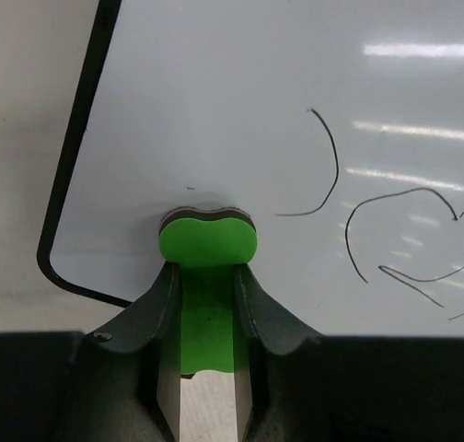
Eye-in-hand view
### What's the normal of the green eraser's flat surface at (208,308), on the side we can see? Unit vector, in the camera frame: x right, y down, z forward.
[0.14, 0.34, -0.93]

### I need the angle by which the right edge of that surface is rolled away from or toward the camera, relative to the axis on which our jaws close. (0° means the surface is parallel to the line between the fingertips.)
6° away from the camera

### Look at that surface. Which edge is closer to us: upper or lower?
the upper edge

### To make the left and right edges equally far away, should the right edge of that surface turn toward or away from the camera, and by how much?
turn it 6° toward the camera

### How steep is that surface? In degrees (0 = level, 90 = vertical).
22°

